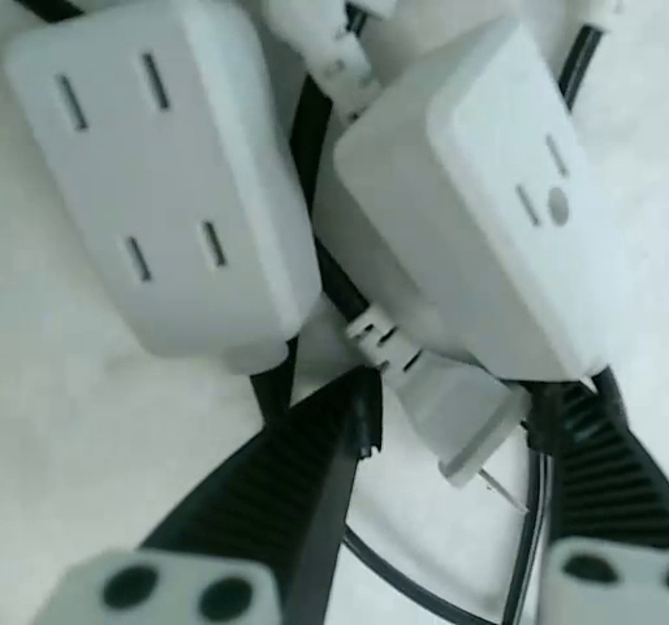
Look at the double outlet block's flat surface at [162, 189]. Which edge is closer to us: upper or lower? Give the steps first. Normal (right, down, forward): [-0.07, 0.39, -0.92]
Result: Upper.
